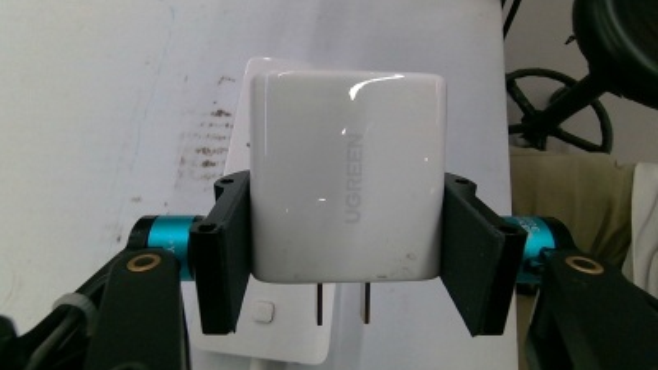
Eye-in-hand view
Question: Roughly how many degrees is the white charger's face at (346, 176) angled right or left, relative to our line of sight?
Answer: right by 7 deg

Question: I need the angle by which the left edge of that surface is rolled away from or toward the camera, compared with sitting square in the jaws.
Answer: toward the camera by 1 deg

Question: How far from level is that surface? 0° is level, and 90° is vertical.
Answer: 25 deg

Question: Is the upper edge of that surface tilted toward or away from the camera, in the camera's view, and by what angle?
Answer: toward the camera by 5 deg

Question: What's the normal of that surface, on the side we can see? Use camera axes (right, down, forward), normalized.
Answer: x=0.08, y=0.11, z=-0.99

